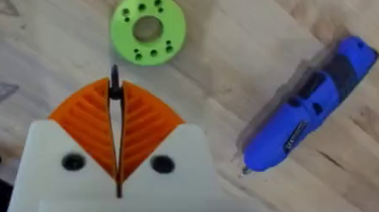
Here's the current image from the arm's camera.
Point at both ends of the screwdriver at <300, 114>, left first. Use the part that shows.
<240, 175> and <371, 44>
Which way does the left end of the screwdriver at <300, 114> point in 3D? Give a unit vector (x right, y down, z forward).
[-0.60, 0.75, 0.26]
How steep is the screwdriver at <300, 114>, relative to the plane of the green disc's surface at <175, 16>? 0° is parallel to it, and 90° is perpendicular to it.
2 degrees
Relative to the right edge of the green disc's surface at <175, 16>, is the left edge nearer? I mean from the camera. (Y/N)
Y
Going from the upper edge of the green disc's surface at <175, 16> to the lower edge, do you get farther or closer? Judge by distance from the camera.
farther
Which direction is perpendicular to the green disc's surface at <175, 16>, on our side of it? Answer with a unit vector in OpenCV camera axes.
[0.18, 0.48, -0.86]
